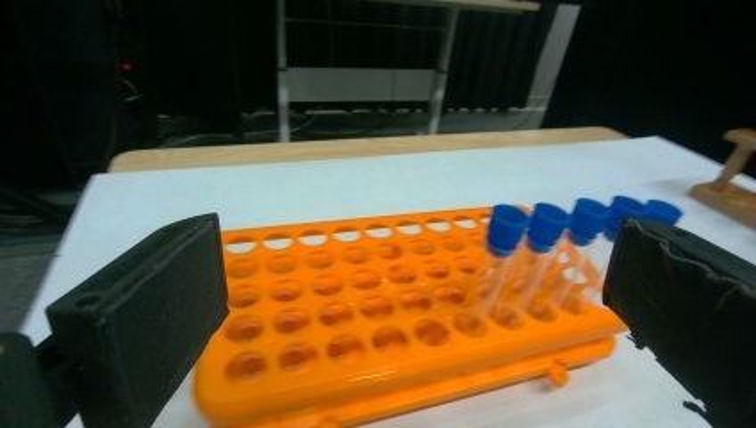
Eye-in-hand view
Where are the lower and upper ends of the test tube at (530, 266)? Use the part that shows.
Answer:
(505, 326) and (554, 205)
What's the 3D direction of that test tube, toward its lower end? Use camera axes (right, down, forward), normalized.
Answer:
x=-0.02, y=0.77, z=0.64
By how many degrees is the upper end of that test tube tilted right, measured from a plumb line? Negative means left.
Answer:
0
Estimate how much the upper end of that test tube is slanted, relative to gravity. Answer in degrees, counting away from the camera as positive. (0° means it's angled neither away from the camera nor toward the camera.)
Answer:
-8
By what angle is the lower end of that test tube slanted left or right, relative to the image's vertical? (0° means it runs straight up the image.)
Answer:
22° left
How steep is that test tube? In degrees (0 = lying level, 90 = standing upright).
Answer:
82°
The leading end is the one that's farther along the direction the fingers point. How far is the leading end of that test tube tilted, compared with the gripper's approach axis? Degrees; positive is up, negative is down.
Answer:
-68
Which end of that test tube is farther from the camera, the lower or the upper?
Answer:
lower
